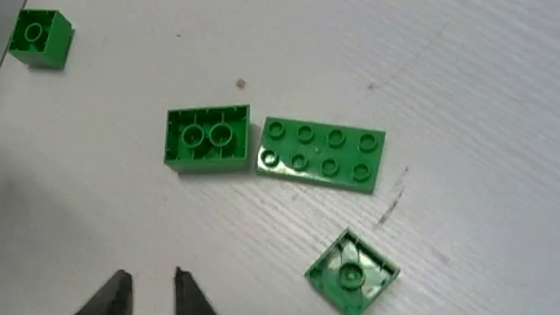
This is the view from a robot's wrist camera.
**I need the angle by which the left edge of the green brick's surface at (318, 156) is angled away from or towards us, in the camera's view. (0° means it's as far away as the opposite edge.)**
5° away

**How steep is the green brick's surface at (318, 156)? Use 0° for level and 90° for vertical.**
2°

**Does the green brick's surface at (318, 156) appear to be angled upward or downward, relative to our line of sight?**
Up

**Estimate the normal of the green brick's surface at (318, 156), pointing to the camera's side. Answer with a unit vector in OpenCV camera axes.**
x=-0.15, y=-0.25, z=-0.96

